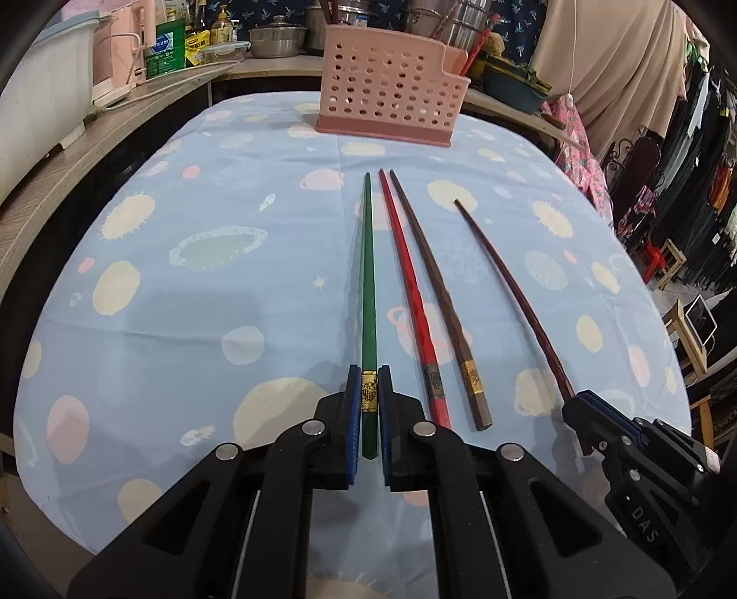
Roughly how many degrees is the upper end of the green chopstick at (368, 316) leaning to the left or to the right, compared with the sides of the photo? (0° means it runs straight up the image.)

1 deg left

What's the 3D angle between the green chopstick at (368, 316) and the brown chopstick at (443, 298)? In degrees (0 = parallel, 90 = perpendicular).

11 deg

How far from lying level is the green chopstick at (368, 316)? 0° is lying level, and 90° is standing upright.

5 deg

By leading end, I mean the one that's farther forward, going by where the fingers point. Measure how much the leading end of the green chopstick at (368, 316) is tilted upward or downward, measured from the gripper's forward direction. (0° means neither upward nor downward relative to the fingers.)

35 deg up

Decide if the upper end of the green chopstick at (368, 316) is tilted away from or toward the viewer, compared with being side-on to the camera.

away

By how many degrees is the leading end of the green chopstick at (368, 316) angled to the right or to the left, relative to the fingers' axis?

0 deg

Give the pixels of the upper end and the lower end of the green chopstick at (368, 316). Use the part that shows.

(367, 173) and (370, 459)

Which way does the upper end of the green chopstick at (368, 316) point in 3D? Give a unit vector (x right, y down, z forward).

x=-0.01, y=-0.77, z=0.64

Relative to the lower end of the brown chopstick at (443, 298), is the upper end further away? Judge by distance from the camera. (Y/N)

Y

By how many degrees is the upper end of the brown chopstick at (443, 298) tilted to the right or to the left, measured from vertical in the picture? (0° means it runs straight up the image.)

20 deg left

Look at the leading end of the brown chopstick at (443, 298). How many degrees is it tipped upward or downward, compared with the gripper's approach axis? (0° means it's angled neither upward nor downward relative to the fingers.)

40 deg up

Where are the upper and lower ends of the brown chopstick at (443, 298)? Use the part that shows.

(390, 170) and (485, 428)

